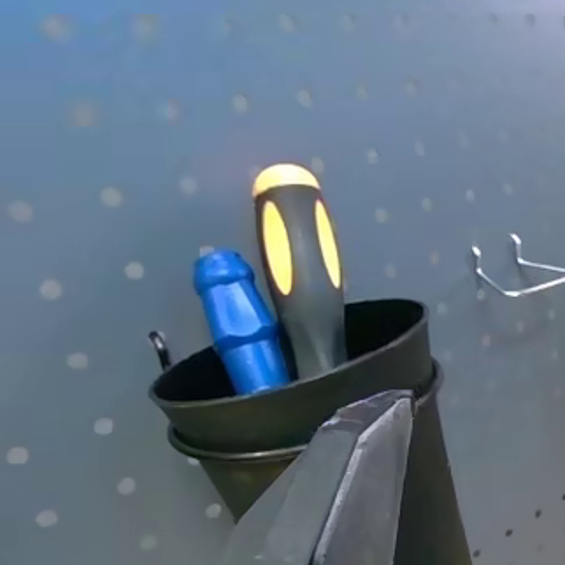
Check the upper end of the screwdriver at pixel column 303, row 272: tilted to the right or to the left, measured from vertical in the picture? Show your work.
Ends: upper column 279, row 163; lower column 326, row 374
Result: left

